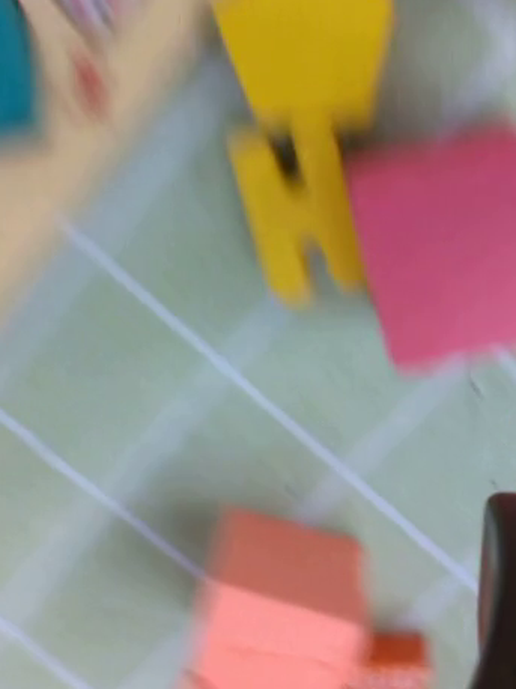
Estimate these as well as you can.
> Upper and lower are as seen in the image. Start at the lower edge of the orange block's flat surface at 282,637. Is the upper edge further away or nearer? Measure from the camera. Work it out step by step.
Normal (right, down, forward): [-0.10, 0.31, -0.94]
Result: Nearer
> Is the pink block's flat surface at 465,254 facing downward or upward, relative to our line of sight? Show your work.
Normal (right, down, forward): [-0.15, 0.30, -0.94]
Result: Down
